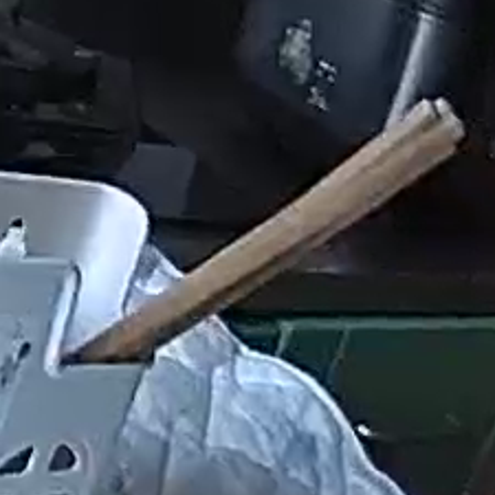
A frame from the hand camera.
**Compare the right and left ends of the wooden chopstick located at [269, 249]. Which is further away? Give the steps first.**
Ends: right [456, 118]; left [77, 375]
Axis, left to right (right, down, forward): [0.80, -0.52, -0.31]
Result: left

